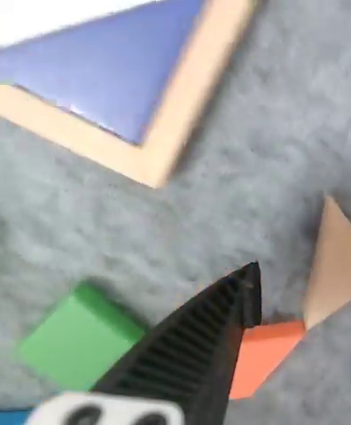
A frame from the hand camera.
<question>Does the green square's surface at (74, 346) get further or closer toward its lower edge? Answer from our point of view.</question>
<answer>further</answer>
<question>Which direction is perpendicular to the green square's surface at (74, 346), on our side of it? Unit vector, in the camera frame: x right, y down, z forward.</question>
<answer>x=-0.21, y=0.39, z=-0.90</answer>
